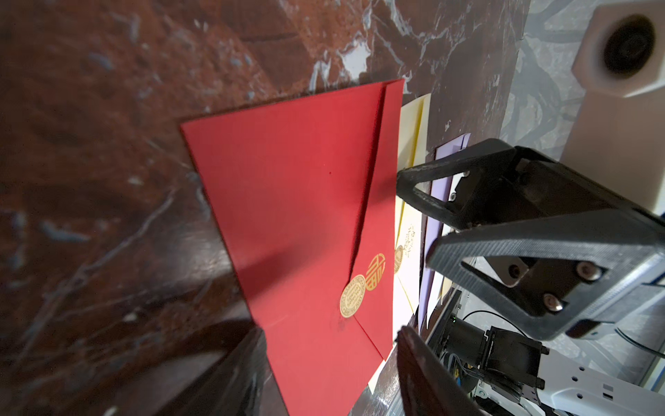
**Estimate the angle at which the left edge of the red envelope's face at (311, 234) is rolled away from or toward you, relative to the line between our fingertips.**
47° toward

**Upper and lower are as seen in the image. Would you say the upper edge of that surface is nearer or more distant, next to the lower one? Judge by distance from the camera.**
nearer

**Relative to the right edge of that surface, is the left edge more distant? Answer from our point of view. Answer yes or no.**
no

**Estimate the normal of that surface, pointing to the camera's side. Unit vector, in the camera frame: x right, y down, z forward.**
x=0.74, y=0.23, z=-0.63

